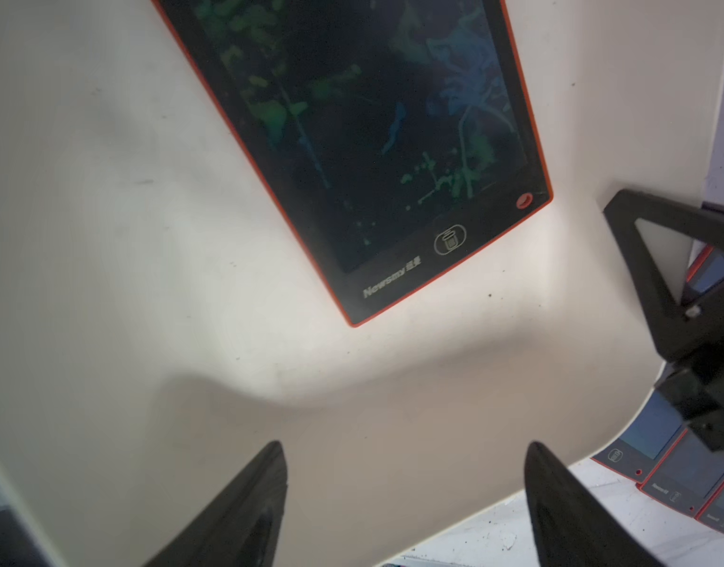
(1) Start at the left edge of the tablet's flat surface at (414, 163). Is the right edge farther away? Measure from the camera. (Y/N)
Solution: Y
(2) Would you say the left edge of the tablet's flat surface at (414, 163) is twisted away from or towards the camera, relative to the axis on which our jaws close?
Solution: towards the camera
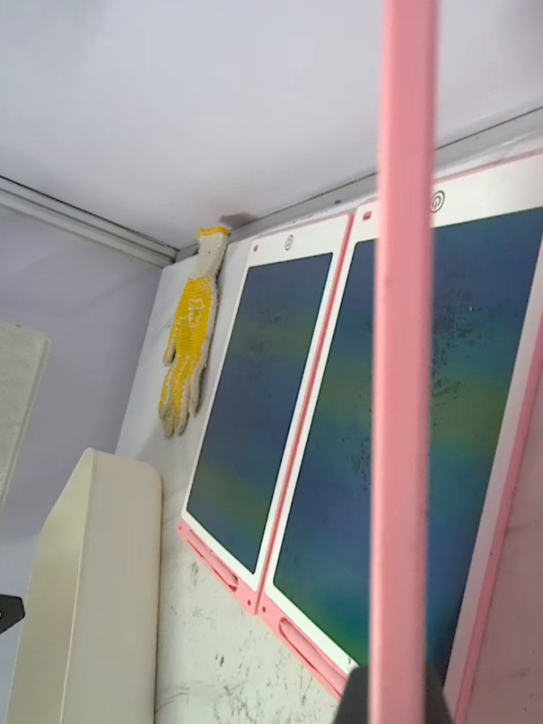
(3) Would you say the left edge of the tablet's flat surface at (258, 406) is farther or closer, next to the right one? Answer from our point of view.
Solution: farther
